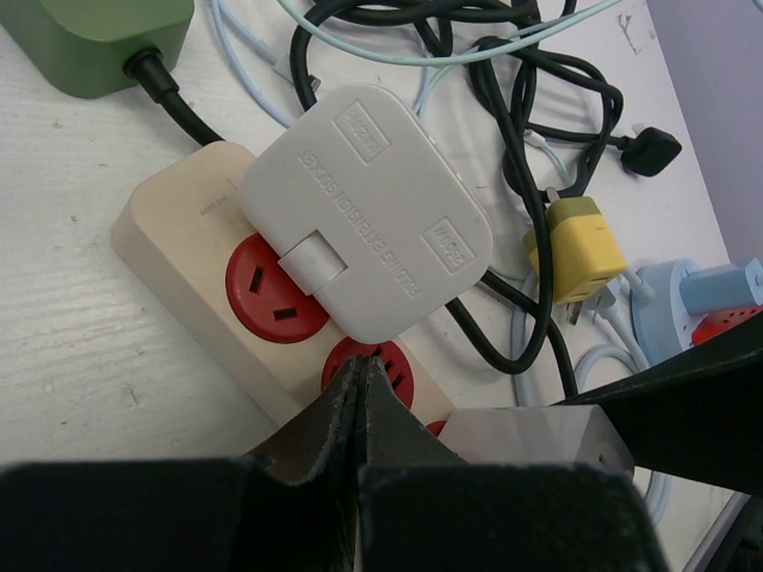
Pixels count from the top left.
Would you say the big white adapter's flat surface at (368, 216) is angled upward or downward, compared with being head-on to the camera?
Down.
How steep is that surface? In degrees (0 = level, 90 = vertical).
54 degrees.
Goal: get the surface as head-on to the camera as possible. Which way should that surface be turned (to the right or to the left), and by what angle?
Turn it right by 10 degrees.
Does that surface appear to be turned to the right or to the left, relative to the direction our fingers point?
Left.
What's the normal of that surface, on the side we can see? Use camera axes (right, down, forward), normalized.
[-0.14, 0.31, -0.94]
